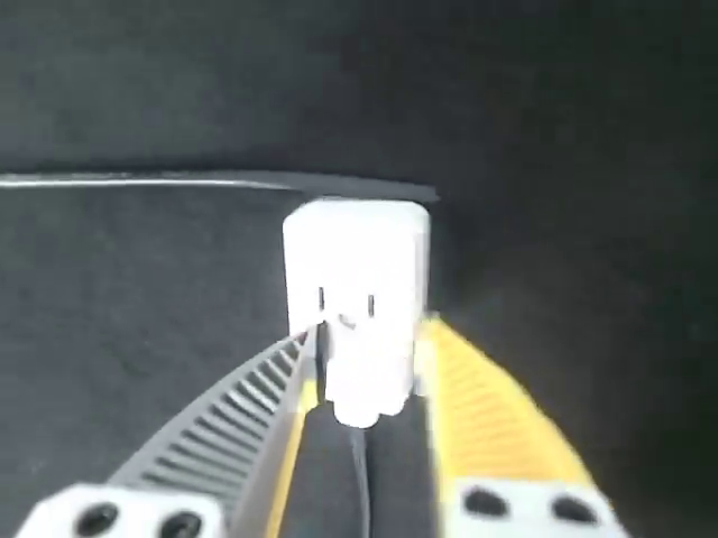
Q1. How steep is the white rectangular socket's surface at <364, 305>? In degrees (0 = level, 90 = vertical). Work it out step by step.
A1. Normal (right, down, forward): (-0.20, 0.35, -0.92)
Up: (-0.05, 0.35, -0.93)
Result: 9 degrees

